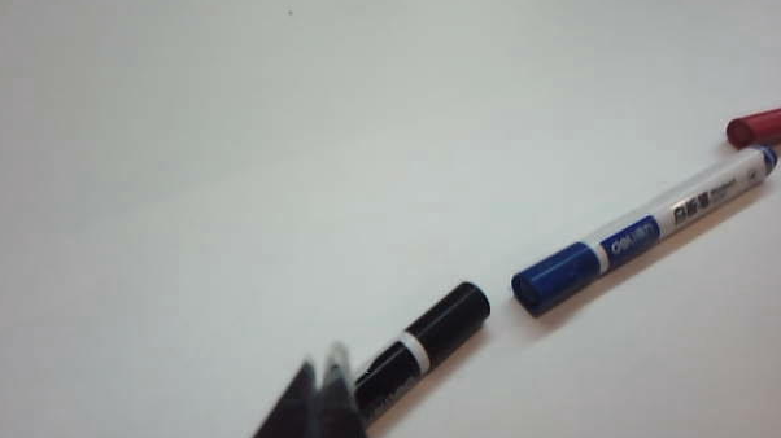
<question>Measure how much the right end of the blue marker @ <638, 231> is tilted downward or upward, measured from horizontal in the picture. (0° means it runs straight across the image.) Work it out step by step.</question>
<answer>Ends: right <774, 151>; left <518, 301>
Result: up by 30°</answer>
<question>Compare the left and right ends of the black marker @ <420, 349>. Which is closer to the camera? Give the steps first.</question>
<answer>Ends: right <481, 292>; left <356, 409>
Axis, left to right (right, down, forward): (0.71, -0.51, 0.49)
Result: left</answer>
